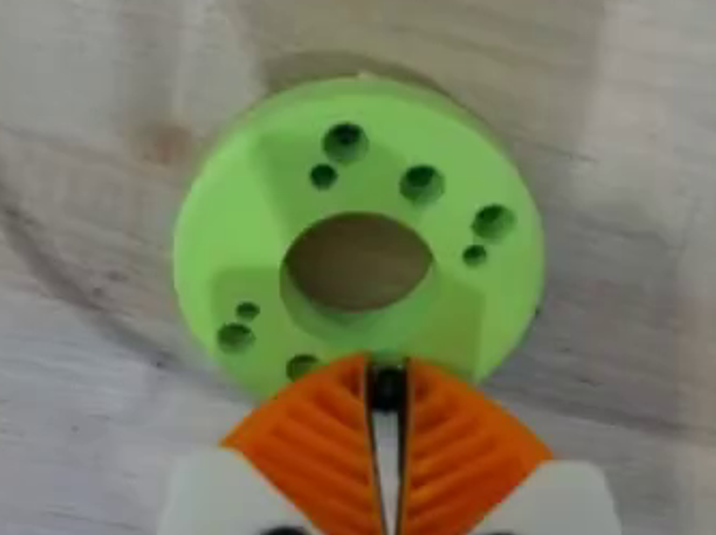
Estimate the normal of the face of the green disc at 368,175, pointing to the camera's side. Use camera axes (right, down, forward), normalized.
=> x=0.00, y=0.47, z=-0.88
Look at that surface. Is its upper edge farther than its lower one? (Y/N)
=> N
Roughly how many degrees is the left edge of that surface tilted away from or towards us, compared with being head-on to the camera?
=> towards by 1°
